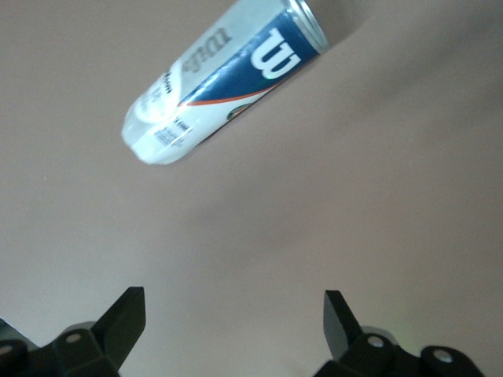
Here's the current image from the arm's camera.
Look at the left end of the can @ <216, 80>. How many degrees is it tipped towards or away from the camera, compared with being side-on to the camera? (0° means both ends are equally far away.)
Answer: Away by 26 degrees.
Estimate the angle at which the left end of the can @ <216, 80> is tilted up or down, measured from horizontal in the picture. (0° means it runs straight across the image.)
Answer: Down by 40 degrees.
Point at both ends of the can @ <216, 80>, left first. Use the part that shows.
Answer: <132, 151> and <308, 4>
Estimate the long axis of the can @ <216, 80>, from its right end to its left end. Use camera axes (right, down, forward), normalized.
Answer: (-0.76, 0.43, 0.48)
